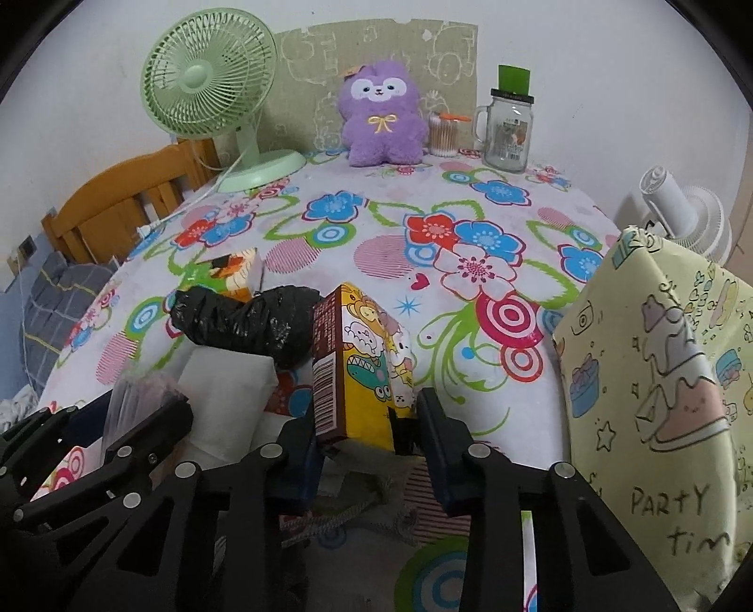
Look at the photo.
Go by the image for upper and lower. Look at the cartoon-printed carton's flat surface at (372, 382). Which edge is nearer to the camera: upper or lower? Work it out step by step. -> Normal (right, down, forward): x=0.75, y=-0.43, z=-0.50
Result: Lower
